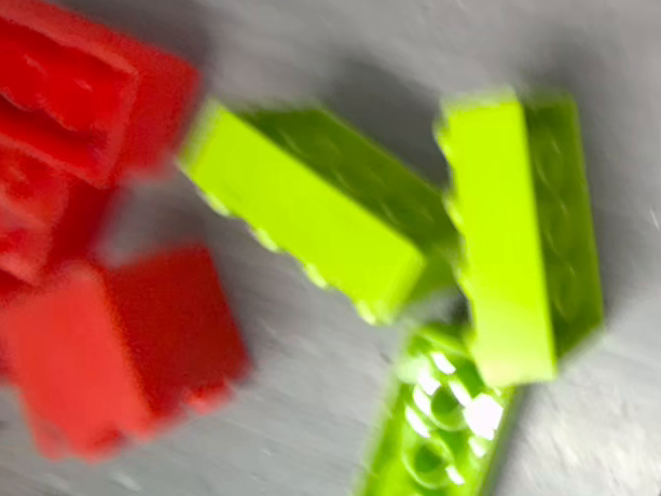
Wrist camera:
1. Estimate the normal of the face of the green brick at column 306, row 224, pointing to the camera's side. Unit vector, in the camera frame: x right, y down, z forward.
[-0.64, 0.20, -0.74]
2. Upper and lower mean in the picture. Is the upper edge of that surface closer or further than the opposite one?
closer
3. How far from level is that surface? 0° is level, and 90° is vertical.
3 deg
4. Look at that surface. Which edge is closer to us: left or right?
the right edge
